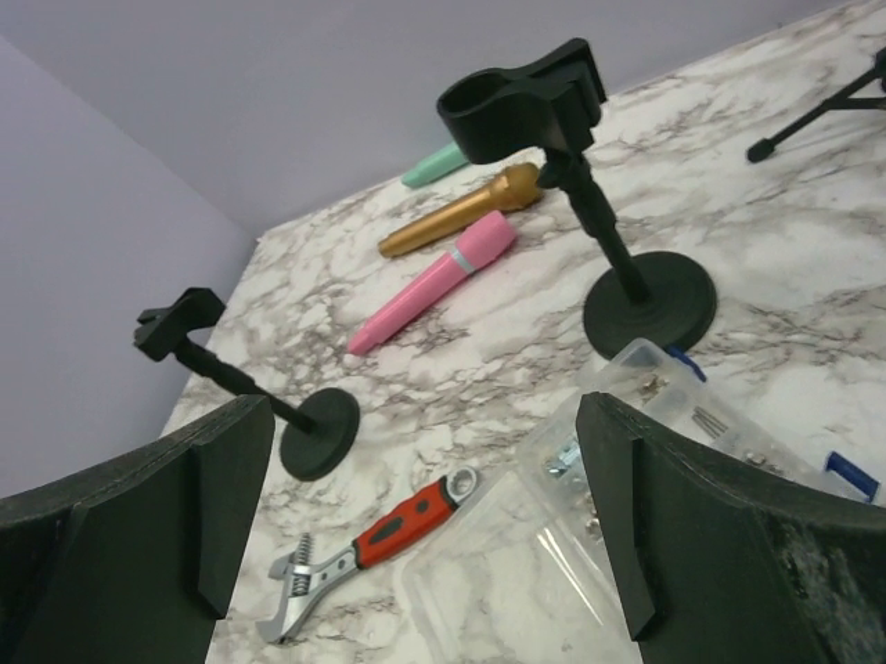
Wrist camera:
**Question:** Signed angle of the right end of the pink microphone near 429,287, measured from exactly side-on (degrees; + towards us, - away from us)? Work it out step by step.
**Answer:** Ends: right 508,222; left 350,353
Axis, left to right (right, down, forward): (0.76, -0.60, -0.25)
Result: 13

